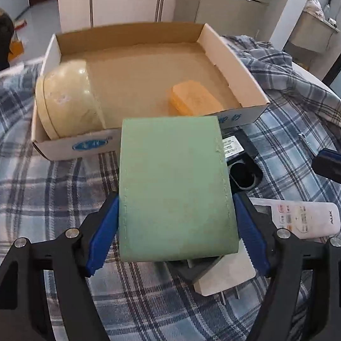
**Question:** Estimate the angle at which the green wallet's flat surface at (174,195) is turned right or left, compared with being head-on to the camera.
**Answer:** right by 2°

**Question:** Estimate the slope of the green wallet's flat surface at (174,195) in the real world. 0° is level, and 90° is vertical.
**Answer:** 8°

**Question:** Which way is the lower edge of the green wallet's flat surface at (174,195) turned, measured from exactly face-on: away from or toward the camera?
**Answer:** toward the camera

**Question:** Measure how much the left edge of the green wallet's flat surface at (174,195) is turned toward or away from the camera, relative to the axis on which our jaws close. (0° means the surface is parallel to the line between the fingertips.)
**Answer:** toward the camera by 2°

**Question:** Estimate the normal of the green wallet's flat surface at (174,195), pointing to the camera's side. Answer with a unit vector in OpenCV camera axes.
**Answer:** (0.02, -0.38, -0.92)

